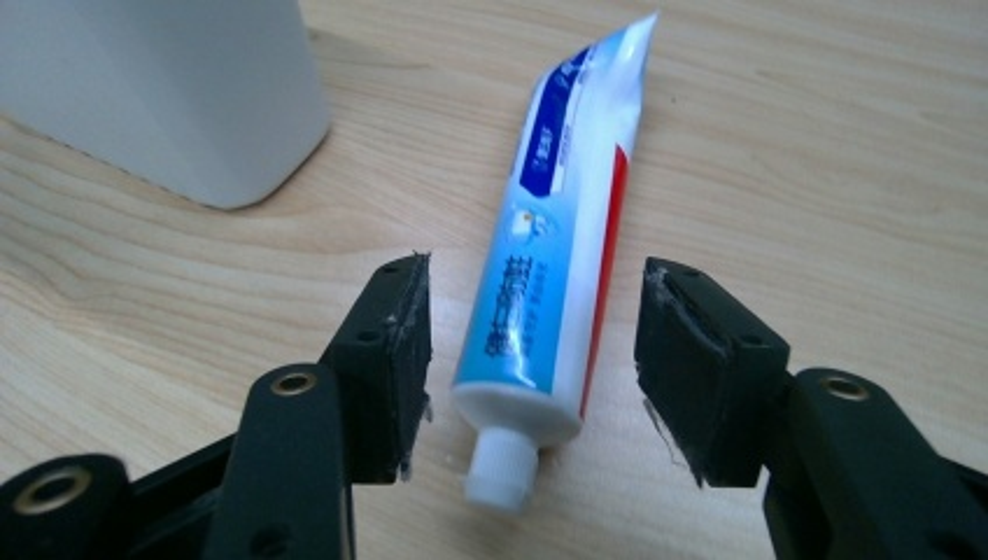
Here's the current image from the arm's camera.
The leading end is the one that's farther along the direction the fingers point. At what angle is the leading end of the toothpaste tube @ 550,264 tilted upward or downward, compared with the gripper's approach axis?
43 degrees up
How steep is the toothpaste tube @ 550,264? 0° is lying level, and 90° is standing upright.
2 degrees
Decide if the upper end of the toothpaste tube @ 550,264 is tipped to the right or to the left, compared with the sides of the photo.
Right
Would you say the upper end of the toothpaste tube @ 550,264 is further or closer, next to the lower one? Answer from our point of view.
Further
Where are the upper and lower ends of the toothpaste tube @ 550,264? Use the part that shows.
609,7 and 495,507
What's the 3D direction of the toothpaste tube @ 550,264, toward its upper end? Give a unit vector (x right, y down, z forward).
x=0.24, y=-0.84, z=0.49
